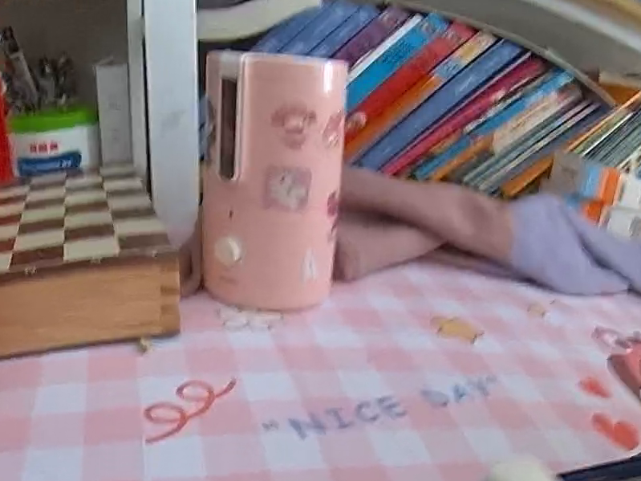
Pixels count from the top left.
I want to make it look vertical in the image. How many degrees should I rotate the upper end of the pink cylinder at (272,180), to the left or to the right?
turn it 5° to the left

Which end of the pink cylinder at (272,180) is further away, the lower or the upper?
the lower end

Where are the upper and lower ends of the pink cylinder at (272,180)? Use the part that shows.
(281,54) and (261,309)

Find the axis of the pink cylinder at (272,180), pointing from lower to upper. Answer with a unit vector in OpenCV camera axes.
(0.14, -0.94, -0.31)

